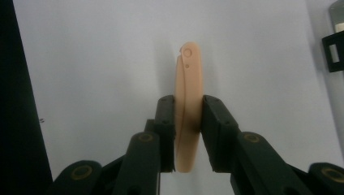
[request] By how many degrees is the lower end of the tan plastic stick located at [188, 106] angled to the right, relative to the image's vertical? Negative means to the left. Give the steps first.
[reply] Ends: lower [186, 172]; upper [190, 42]
Result: -2
